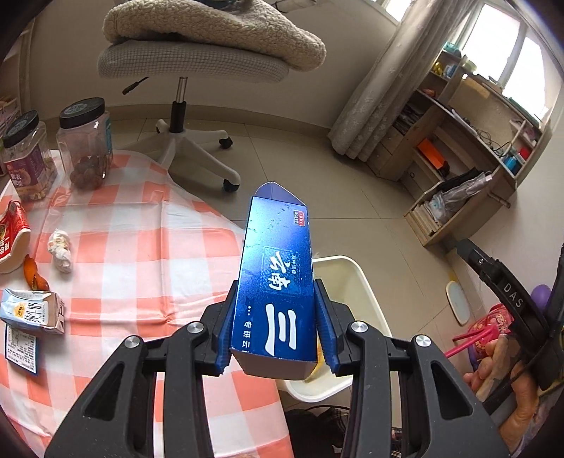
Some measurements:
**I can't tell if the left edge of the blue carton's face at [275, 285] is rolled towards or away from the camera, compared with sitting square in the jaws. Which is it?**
Towards

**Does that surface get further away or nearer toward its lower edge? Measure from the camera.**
Nearer

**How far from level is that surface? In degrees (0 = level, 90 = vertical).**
8°

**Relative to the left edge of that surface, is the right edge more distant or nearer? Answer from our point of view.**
More distant

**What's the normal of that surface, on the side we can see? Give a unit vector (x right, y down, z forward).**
[0.22, -0.66, -0.72]

